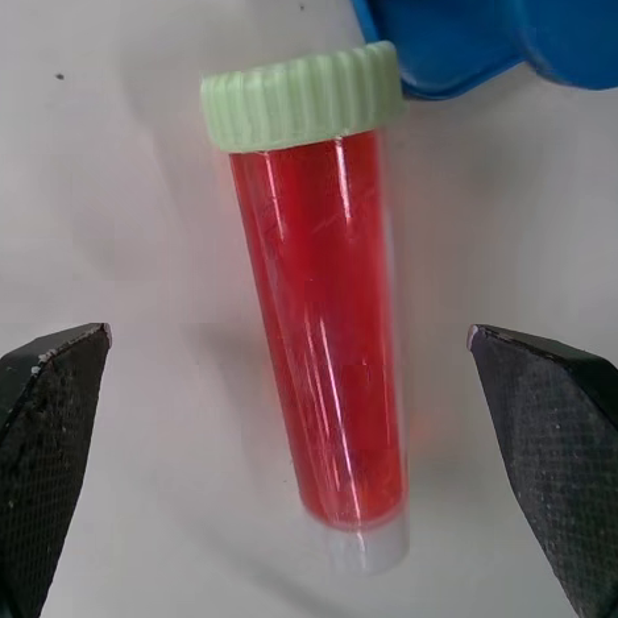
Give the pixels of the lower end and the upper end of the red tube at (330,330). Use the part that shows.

(354,530) and (306,140)

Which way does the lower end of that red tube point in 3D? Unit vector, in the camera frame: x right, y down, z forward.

[0.12, 0.89, 0.43]

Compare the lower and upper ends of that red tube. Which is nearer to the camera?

The upper end.

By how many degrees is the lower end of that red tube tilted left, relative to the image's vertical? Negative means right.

-7

